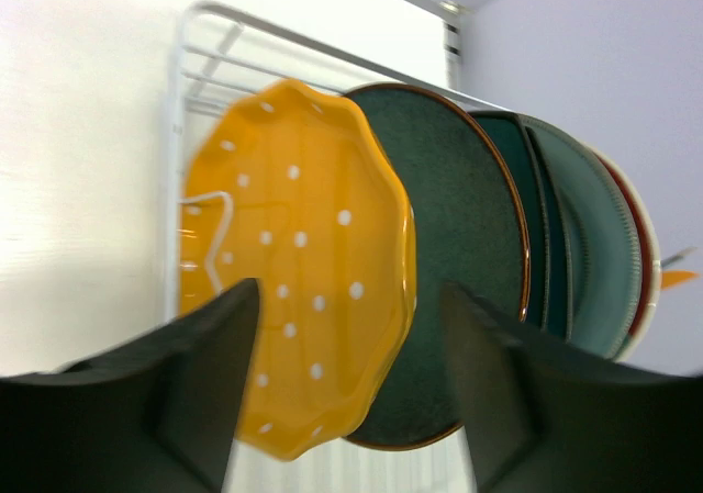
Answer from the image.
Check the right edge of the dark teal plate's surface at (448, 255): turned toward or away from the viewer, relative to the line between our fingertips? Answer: Toward the viewer.
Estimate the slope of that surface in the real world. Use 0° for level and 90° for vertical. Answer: 70 degrees.
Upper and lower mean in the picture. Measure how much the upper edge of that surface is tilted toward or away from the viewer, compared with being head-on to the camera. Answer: 5 degrees away from the viewer.
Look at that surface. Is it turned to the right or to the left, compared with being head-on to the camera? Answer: To the left.
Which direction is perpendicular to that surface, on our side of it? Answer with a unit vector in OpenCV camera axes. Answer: x=-0.52, y=-0.10, z=-0.85
